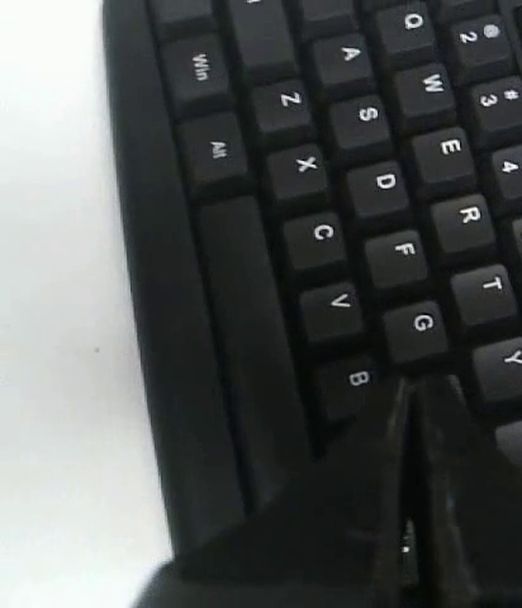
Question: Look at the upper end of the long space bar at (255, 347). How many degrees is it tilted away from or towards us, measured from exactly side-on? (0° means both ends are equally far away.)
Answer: 10° away

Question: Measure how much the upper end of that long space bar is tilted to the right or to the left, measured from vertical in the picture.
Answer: 11° left

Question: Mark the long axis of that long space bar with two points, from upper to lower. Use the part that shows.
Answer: (225, 200) and (285, 499)

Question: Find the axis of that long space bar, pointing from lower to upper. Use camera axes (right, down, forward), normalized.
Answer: x=-0.20, y=-0.96, z=0.22

